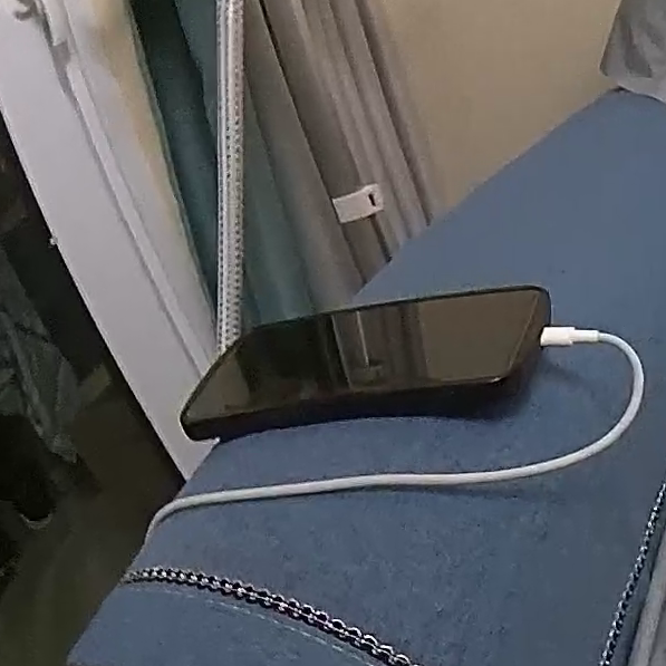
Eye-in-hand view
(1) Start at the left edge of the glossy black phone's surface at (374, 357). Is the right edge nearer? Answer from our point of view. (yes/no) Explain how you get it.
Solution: Normal (right, down, forward): [-0.34, -0.83, -0.45]
Result: yes
